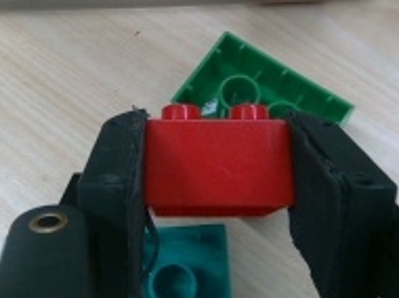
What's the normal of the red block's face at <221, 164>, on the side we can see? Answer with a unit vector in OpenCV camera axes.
[0.07, -0.25, -0.97]
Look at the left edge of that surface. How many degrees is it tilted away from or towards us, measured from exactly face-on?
7° towards
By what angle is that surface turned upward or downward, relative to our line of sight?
13° up
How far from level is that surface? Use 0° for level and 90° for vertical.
5°
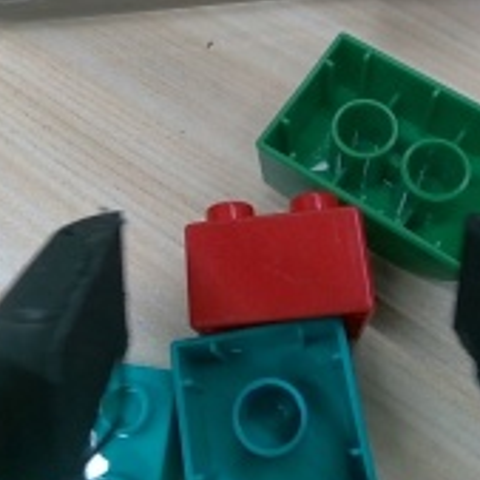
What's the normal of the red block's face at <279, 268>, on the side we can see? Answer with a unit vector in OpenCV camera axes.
[-0.11, -0.24, -0.96]
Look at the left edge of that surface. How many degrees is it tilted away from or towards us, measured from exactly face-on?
3° away
